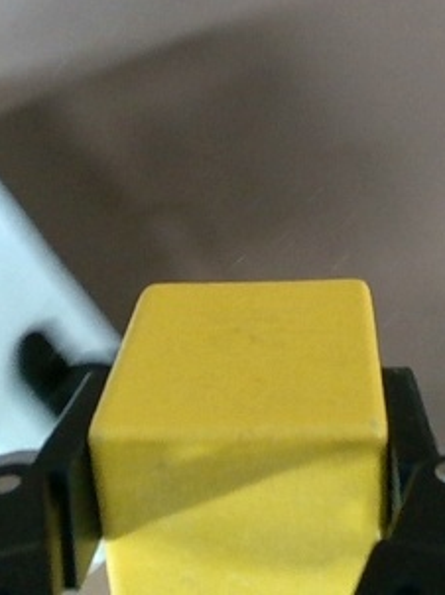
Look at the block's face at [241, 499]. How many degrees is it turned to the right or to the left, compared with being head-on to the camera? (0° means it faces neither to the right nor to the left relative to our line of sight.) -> 7° left
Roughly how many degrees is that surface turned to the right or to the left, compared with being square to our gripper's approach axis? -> 2° left
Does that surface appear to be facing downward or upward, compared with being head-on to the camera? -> down
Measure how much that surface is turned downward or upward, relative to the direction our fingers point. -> 10° down
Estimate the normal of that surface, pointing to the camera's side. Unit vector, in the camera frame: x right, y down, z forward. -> [-0.12, 0.49, -0.86]
